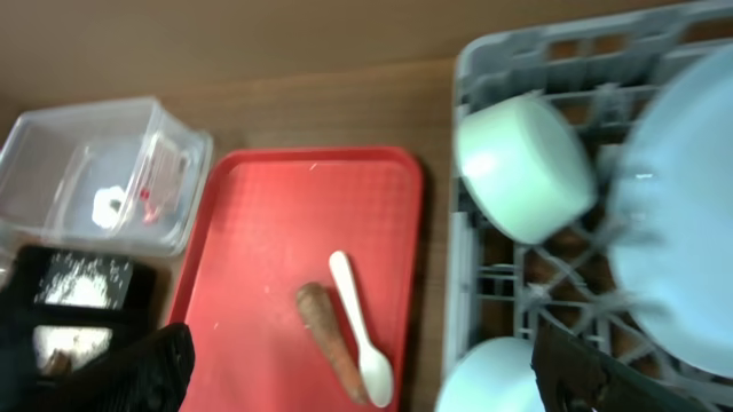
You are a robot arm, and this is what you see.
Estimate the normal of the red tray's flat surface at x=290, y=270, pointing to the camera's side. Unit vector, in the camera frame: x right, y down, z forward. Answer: (-0.34, -0.32, -0.89)
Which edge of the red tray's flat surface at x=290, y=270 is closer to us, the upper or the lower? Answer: lower
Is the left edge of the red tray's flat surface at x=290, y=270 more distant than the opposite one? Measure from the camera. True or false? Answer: true
